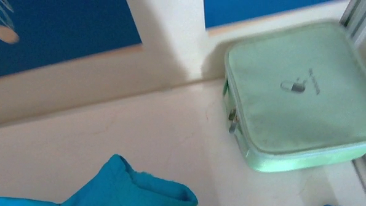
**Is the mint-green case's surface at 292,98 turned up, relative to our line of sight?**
Yes.

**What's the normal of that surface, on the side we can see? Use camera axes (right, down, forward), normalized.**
[-0.14, -0.55, -0.82]

